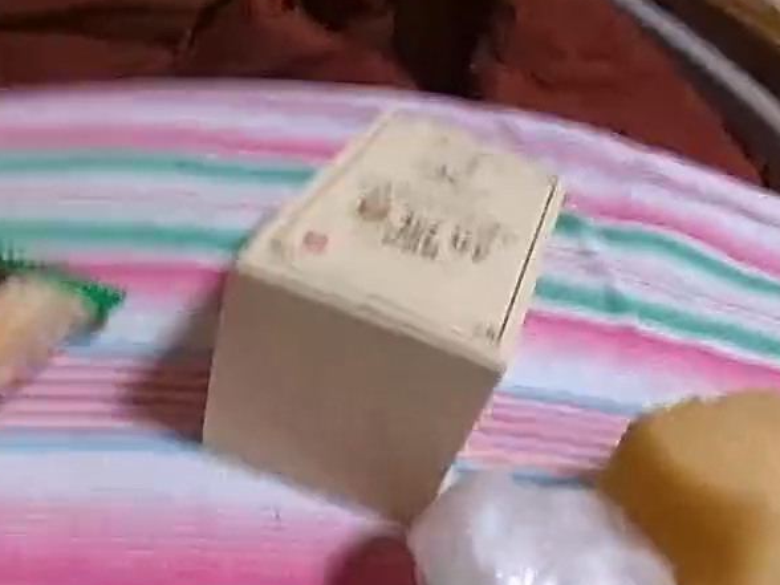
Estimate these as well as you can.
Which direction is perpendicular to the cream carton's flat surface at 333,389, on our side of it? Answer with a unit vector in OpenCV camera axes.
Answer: [-0.27, 0.44, -0.86]
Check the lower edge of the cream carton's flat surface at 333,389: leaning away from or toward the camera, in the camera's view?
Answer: Away from the camera.
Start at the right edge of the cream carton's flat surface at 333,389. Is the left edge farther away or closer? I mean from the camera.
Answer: Farther away.
